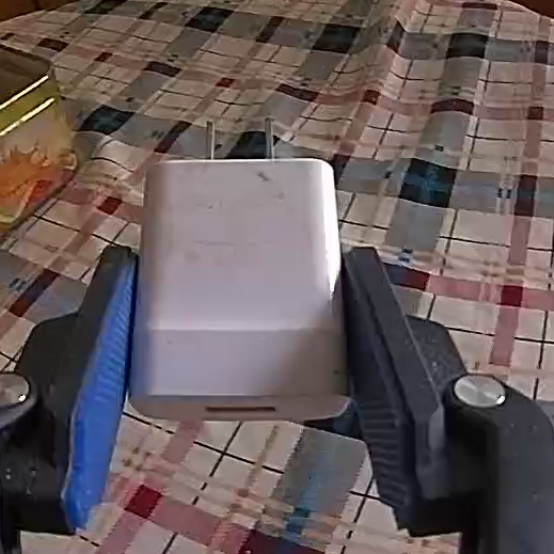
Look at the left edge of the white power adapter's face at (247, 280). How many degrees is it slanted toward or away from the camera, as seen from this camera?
Toward by 2 deg

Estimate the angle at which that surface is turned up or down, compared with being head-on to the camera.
Up by 23 deg

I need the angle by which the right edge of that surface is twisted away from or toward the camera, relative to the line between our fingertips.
Away by 1 deg

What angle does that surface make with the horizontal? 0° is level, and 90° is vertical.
21 deg

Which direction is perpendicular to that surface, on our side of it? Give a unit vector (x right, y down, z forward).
x=0.07, y=-0.39, z=-0.92

